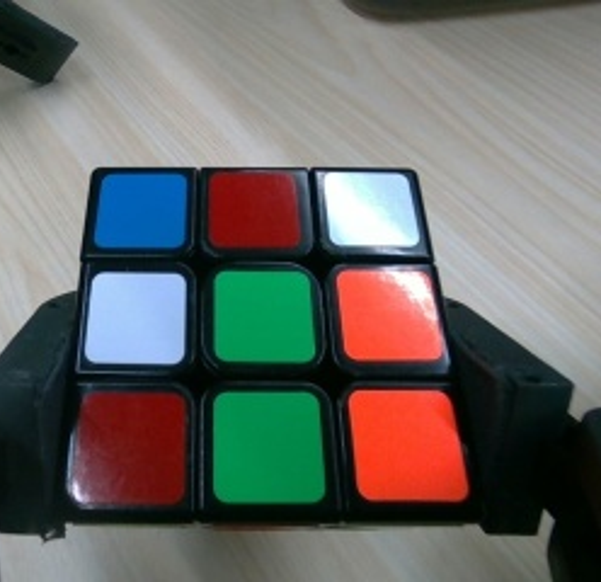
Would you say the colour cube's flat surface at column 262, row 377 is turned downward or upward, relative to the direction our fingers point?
up
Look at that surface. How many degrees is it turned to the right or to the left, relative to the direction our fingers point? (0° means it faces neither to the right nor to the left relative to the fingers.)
0°
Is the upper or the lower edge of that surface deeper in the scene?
upper
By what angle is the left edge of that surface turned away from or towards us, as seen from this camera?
towards by 6°
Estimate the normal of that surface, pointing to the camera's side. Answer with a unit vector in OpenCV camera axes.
x=0.17, y=-0.44, z=-0.88
